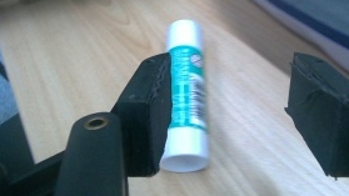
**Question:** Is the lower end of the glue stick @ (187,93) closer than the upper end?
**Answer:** yes

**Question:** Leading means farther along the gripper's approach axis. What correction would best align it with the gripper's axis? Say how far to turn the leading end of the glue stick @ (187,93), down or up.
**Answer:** turn it down by 33°

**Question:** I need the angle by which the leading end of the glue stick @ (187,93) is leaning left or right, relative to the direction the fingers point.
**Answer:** left by 4°

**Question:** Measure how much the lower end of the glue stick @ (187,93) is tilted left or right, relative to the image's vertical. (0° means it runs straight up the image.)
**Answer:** right by 1°

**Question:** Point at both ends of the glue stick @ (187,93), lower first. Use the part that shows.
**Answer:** (188,171) and (186,20)

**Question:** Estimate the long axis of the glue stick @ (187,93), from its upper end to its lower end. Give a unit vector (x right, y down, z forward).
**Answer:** x=-0.01, y=0.85, z=-0.52

